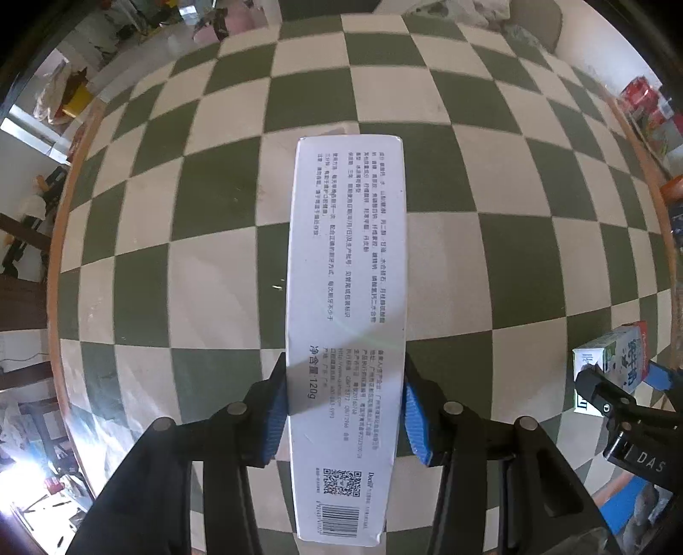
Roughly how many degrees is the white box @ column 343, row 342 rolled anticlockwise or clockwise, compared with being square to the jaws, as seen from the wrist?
1 degree clockwise.

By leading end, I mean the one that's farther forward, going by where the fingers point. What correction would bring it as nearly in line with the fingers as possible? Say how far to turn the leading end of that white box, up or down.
Turn it 72 degrees down.

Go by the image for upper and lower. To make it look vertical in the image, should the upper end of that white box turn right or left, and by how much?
Turn it 1 degree left.

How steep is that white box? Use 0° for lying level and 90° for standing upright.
3 degrees.

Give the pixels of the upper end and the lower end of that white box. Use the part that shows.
column 347, row 133 and column 338, row 546

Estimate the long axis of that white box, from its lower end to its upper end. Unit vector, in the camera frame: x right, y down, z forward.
[0.02, -1.00, 0.09]

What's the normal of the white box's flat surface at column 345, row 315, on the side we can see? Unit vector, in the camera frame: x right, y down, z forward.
[-0.10, -0.09, -0.99]

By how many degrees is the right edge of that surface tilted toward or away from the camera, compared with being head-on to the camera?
5 degrees toward the camera.

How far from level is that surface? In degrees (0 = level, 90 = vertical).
4 degrees.

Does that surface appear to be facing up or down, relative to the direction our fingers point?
Up.

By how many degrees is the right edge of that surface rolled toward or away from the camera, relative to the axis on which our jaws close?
6 degrees toward the camera.

